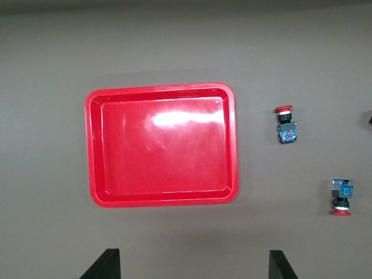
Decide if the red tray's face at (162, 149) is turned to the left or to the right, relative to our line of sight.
left
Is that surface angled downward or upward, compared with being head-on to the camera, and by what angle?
0°
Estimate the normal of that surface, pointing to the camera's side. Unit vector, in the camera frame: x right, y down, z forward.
(-0.13, -0.04, -0.99)
